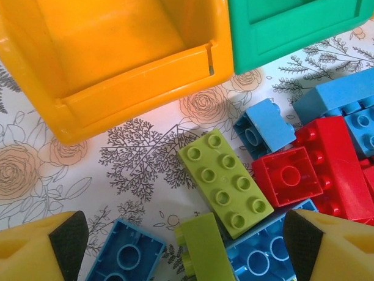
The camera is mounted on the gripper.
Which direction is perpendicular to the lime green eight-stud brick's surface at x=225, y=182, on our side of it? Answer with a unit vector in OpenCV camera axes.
x=0.05, y=-0.27, z=-0.96
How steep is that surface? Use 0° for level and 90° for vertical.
2 degrees.
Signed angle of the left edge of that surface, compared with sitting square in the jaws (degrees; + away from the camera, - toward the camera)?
-3
